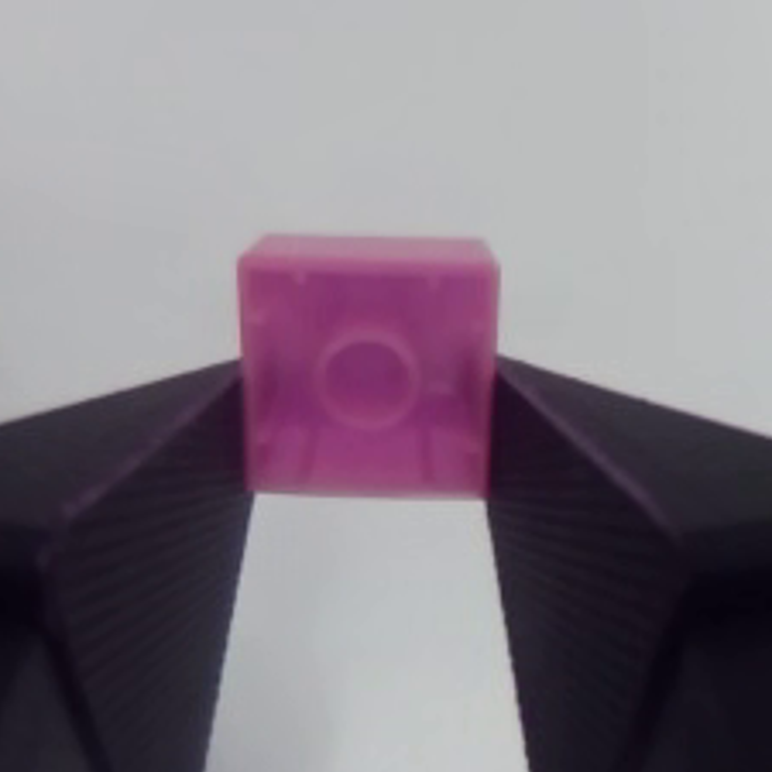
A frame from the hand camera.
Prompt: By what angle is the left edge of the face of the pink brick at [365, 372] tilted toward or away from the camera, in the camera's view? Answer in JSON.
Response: {"direction": "away", "degrees": 2}

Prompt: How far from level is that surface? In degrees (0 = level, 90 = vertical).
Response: 7°

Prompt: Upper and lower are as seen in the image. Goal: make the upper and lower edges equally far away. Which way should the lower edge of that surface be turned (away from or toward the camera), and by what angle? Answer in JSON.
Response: {"turn": "toward", "degrees": 19}

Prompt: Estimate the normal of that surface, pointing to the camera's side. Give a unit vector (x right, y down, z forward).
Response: x=-0.01, y=0.33, z=-0.94

